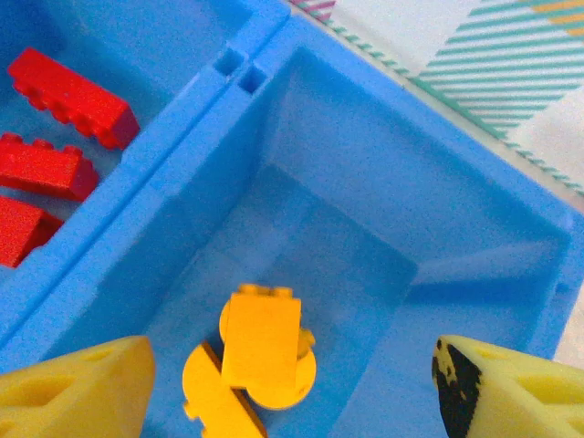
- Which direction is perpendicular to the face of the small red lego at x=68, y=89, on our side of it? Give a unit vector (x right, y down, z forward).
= (0.20, -0.23, -0.95)
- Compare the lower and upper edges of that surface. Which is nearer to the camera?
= Lower.
